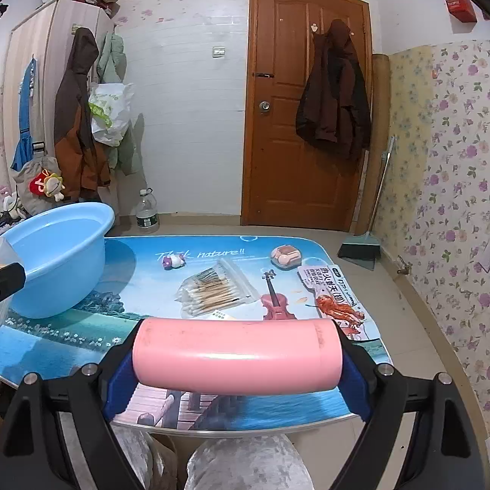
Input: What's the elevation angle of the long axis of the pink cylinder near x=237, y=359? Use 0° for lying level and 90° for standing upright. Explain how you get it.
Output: Ends: right x=342, y=353; left x=132, y=350
Axis, left to right (right, down, forward): x=1.00, y=0.00, z=0.01
Up: x=0.04, y=-0.88, z=-0.47
Result: 2°
